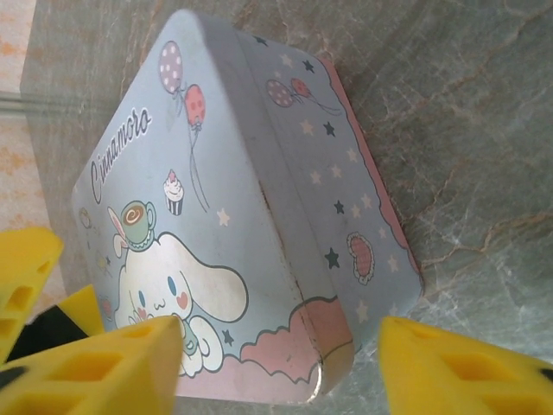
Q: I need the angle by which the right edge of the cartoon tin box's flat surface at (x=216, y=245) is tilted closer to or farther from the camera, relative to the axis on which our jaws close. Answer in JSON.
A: {"direction": "closer", "degrees": 43}
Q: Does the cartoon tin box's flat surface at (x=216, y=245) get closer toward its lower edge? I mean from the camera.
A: No.
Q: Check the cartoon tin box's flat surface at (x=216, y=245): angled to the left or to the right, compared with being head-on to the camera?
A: Left.
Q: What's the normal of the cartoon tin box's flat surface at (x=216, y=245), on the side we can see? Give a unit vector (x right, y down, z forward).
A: (-0.70, 0.14, -0.70)
